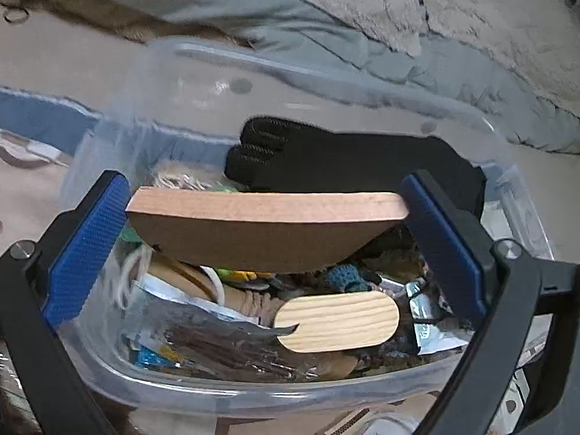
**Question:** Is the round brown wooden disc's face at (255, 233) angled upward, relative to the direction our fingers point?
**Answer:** no

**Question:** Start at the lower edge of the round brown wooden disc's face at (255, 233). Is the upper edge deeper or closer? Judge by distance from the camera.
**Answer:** closer

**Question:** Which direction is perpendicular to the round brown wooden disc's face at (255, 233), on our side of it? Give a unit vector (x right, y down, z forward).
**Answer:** [-0.01, 0.92, -0.39]

